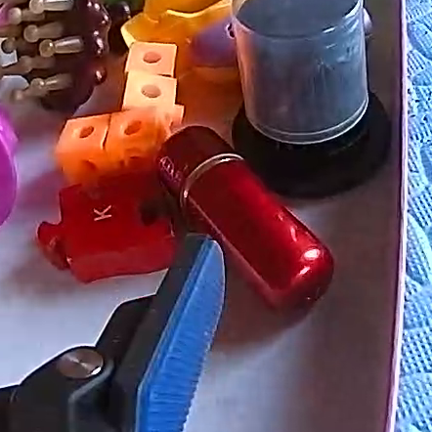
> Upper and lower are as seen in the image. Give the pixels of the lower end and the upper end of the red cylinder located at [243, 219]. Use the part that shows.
[319, 298] and [170, 136]
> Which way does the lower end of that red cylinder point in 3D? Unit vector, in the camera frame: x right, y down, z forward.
(0.57, 0.65, -0.51)
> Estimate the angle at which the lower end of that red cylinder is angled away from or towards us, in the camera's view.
towards us by 30 deg
